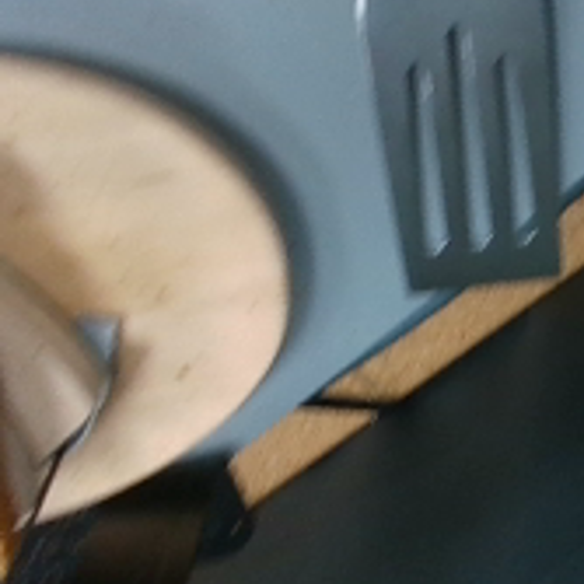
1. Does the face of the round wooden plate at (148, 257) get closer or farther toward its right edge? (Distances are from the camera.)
Closer.
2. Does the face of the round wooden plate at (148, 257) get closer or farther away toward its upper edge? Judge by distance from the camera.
Closer.
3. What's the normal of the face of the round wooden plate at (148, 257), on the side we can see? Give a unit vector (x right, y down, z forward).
x=-0.09, y=0.49, z=-0.87
